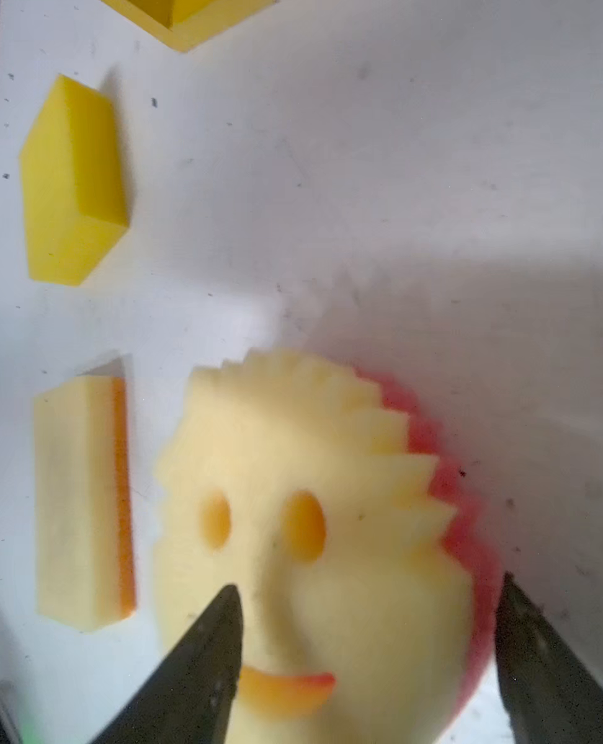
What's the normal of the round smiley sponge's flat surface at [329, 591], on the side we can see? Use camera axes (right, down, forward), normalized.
[-0.61, -0.13, -0.78]
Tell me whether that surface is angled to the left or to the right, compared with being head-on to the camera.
to the left
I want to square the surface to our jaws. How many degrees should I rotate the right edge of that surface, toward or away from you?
turn it 29 degrees away from me
